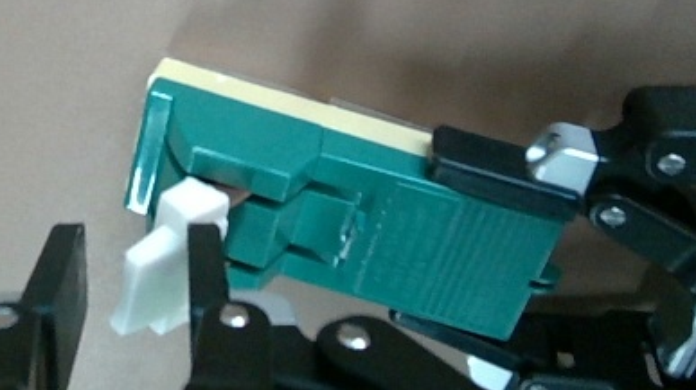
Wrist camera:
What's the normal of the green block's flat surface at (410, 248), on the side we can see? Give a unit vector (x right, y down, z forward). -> (0.04, 0.51, -0.86)
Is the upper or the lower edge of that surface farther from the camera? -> lower
